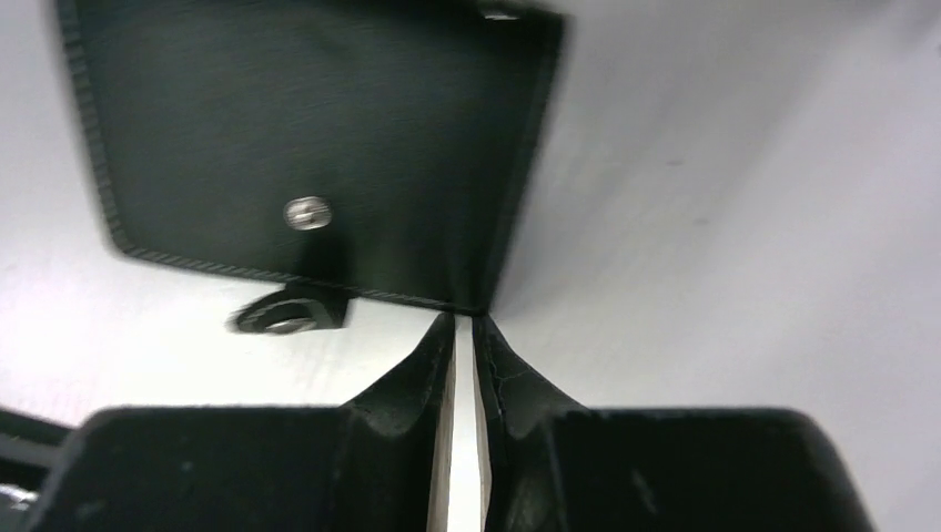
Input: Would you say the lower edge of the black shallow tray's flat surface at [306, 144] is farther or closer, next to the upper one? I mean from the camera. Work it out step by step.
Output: Normal (right, down, forward): x=0.06, y=0.56, z=-0.83
Result: farther
